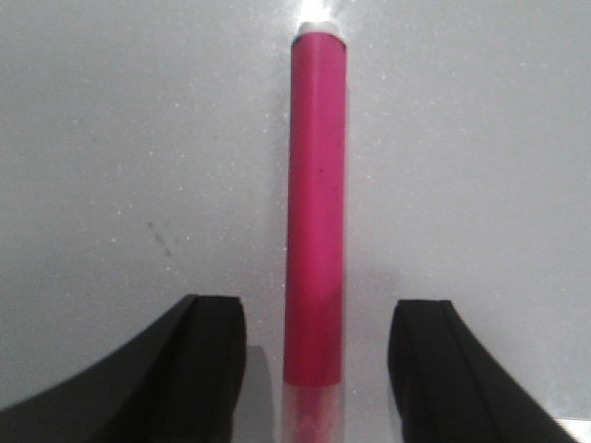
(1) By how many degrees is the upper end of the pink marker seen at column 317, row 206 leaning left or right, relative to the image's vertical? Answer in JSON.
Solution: {"direction": "right", "degrees": 2}
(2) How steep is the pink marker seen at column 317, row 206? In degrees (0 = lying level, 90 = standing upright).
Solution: 1°
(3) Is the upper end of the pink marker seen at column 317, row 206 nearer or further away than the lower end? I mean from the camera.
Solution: further away
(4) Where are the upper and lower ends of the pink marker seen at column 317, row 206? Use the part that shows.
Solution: column 322, row 22 and column 312, row 385
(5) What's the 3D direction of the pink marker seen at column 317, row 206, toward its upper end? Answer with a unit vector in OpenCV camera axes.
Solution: [0.03, -0.99, 0.10]
